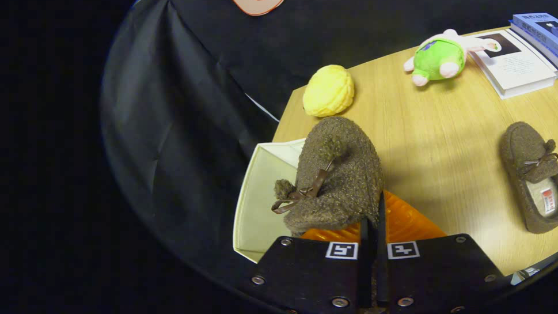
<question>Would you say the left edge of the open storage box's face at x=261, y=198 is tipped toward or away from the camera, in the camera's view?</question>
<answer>Toward the camera.</answer>
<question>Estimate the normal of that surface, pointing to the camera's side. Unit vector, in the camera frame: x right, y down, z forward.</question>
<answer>x=0.57, y=-0.11, z=-0.81</answer>
